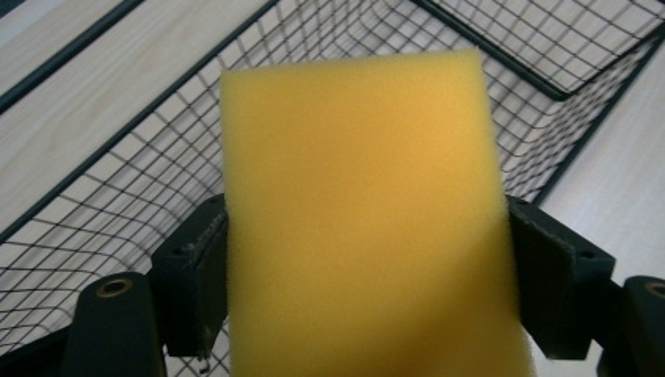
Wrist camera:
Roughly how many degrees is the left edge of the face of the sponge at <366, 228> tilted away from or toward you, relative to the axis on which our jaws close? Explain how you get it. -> Normal (right, down, forward): x=-0.01, y=-0.14, z=-0.99
Line between the fingertips: x=1.00, y=0.00, z=0.00
Result: 0°
